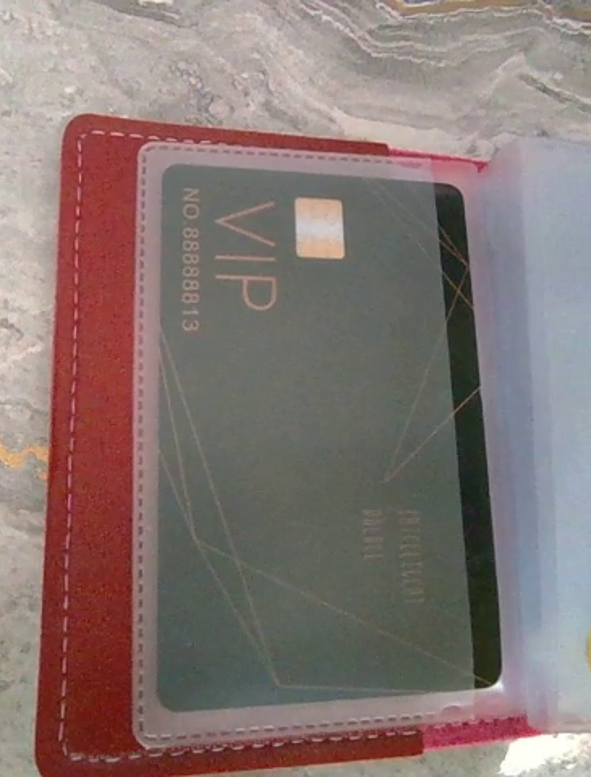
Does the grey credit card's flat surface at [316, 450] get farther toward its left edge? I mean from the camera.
no
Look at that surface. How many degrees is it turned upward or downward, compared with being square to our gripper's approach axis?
up by 37 degrees
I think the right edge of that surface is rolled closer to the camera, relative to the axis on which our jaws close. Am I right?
no
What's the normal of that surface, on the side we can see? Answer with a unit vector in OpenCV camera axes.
x=0.21, y=-0.19, z=-0.96
